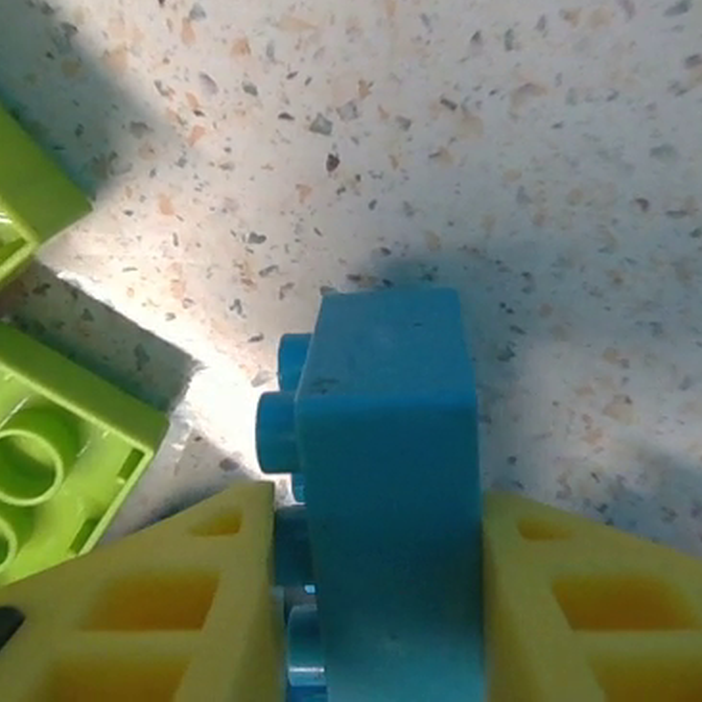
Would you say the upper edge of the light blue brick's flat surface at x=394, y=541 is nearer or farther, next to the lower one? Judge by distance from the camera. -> Nearer
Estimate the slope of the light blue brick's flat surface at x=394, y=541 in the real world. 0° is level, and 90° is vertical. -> 1°
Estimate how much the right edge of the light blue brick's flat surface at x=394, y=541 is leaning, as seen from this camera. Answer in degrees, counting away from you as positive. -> 0
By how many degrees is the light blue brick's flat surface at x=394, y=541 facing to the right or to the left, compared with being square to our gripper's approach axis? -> 1° to the left
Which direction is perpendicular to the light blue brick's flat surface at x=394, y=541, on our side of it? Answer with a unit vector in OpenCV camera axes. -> (-0.05, 0.41, -0.91)
